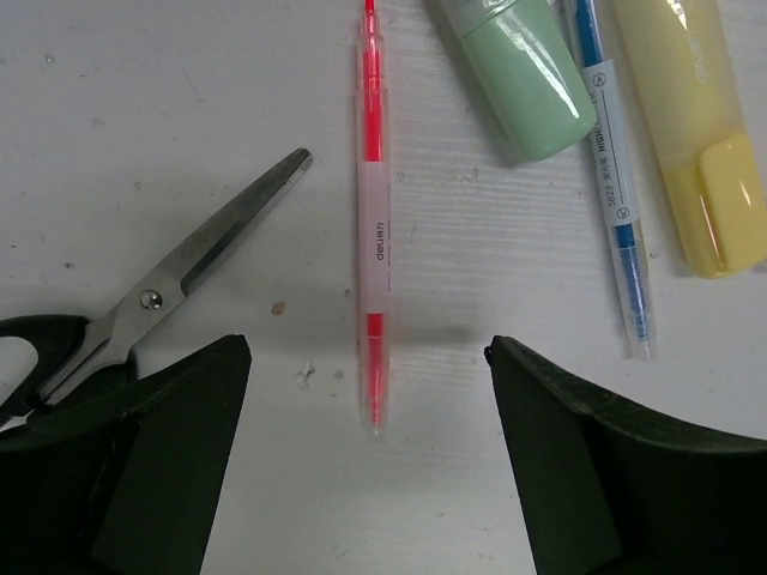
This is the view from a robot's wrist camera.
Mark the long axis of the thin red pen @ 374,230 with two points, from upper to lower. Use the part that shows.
371,0 and 377,435
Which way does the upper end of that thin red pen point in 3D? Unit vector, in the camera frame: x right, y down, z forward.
[-0.01, -0.95, -0.32]
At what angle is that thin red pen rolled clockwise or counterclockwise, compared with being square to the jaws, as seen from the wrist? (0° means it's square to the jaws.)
0°
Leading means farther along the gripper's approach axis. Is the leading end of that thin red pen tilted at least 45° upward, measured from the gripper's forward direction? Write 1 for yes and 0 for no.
1
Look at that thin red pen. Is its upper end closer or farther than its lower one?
Closer
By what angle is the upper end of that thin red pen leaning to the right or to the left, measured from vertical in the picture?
To the left by 1°
